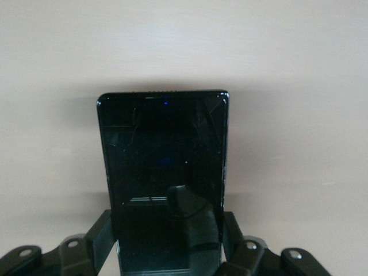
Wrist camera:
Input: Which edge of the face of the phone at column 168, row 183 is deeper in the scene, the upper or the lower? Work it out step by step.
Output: Normal (right, down, forward): (0.03, 0.28, -0.96)
Result: The lower edge
